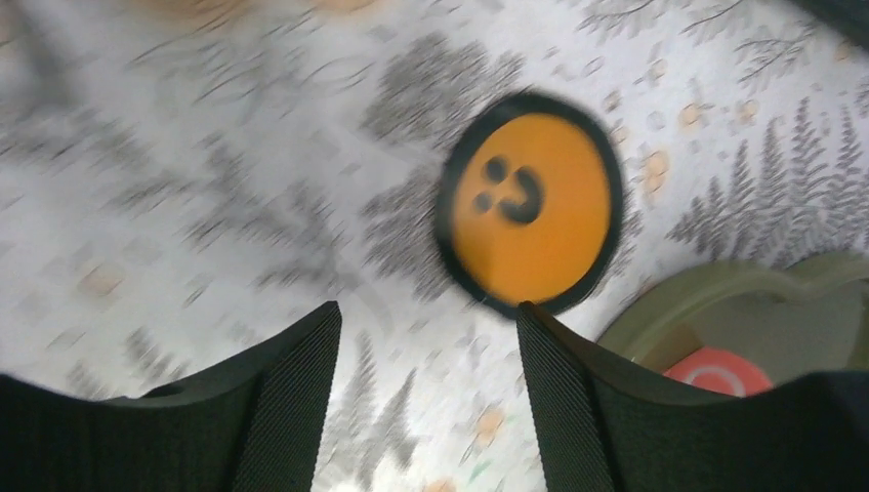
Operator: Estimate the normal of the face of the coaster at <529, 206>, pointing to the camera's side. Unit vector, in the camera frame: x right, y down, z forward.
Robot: [0.32, 0.30, -0.90]
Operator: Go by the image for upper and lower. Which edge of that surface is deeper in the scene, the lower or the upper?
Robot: The lower edge
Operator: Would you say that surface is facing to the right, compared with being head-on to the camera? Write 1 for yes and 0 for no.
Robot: 1
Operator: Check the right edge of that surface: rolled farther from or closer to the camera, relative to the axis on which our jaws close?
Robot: Farther
